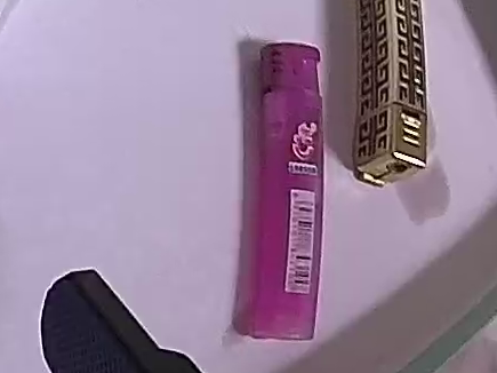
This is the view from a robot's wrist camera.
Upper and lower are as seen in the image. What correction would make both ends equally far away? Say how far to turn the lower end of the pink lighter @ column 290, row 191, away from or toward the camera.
Turn it away from the camera by 15°
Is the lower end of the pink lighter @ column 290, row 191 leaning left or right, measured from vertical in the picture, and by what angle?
Left by 4°
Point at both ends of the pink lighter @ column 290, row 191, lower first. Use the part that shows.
column 273, row 340 and column 292, row 41
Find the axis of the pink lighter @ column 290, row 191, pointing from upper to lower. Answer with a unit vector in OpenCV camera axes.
(-0.06, 0.97, -0.25)
